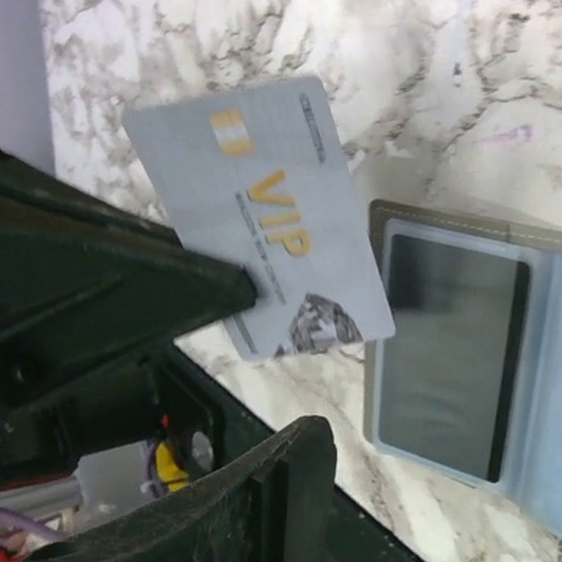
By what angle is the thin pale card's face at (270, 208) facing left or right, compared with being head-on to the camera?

8 deg left

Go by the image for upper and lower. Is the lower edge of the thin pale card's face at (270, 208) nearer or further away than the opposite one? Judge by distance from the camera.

further away

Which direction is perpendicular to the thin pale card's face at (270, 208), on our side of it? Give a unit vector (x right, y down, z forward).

(-0.11, 0.47, -0.88)

